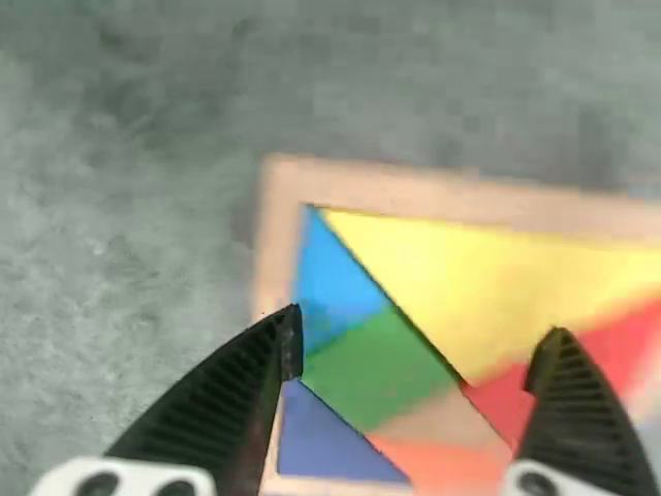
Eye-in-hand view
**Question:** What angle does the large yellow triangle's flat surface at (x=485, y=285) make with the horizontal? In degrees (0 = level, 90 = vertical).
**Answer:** 3 degrees

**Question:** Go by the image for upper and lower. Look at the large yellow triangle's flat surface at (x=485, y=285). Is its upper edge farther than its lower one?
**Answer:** no

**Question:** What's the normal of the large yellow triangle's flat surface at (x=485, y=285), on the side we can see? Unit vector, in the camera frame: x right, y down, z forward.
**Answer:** [-0.02, 0.43, -0.90]

